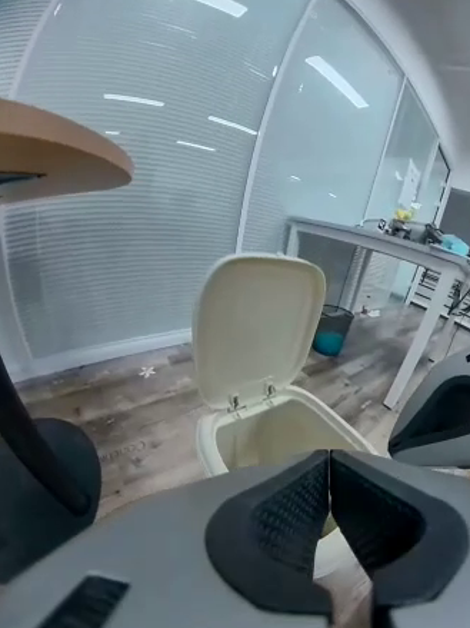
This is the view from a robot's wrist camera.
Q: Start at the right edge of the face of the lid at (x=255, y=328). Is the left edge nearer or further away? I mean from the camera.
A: Nearer
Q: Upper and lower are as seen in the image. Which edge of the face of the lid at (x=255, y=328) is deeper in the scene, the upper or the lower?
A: Lower
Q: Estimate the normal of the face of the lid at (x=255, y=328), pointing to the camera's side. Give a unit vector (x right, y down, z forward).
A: x=0.36, y=0.41, z=-0.84
